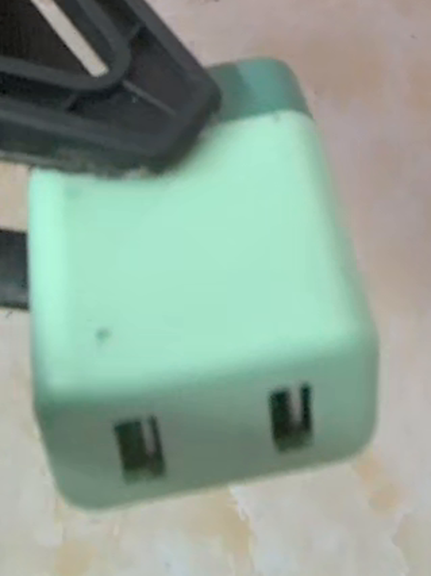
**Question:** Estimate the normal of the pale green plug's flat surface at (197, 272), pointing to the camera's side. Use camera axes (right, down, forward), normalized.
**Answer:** x=-0.07, y=-0.53, z=-0.85

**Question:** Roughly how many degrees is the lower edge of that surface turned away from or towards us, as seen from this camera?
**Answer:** towards by 33 degrees

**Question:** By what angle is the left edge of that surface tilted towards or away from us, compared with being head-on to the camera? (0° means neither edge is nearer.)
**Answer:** away by 6 degrees

